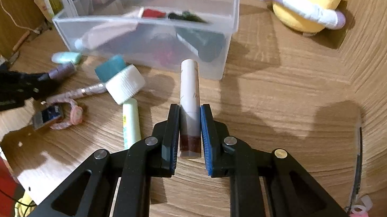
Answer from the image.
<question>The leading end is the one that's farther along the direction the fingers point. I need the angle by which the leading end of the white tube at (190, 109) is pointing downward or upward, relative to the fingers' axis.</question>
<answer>32 degrees up.</answer>
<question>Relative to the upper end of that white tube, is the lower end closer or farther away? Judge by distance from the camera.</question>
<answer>Closer.</answer>
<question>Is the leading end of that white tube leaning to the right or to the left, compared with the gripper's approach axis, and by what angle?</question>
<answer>0 degrees.</answer>
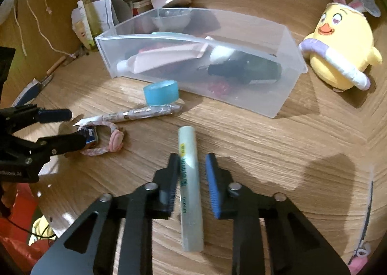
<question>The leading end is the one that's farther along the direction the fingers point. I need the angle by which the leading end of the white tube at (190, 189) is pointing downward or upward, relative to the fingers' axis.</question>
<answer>39 degrees up.</answer>
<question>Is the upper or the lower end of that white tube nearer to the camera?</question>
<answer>Lower.</answer>
